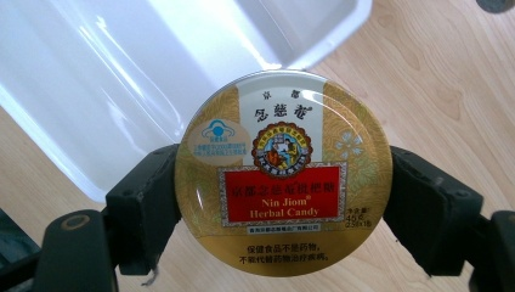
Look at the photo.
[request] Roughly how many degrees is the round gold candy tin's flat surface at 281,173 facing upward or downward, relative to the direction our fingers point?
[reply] 4° up
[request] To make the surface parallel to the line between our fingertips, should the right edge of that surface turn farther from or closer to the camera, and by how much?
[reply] turn it 1° closer to the camera
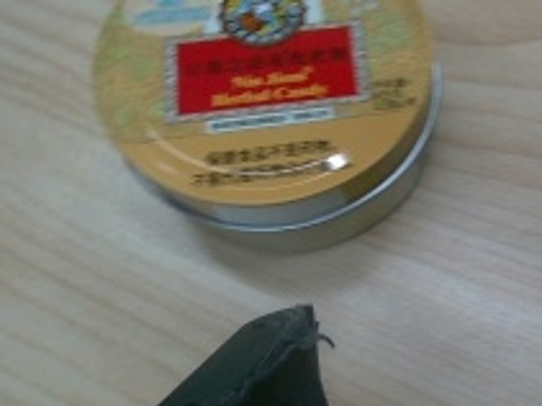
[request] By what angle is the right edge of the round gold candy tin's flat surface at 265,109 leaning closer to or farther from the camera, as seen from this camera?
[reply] 18° closer
